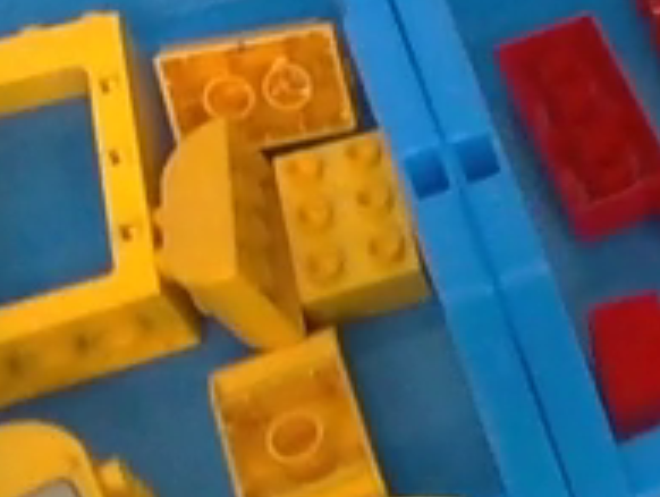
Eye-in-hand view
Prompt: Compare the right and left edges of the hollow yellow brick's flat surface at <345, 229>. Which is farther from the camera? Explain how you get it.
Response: Normal (right, down, forward): [-0.24, -0.44, -0.86]
Result: the left edge

